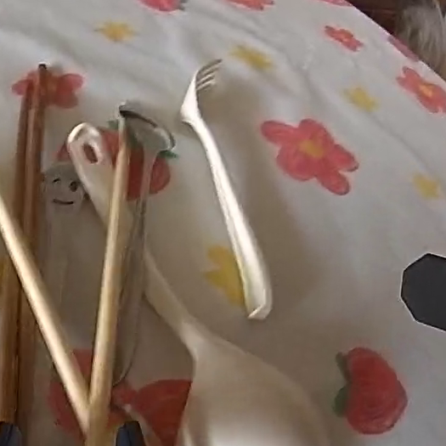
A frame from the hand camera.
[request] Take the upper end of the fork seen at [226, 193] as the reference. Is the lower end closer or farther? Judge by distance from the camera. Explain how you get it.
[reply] Ends: lower [268, 317]; upper [176, 72]
Axis, upper to lower (right, down, forward): x=0.26, y=0.76, z=-0.59
Result: closer
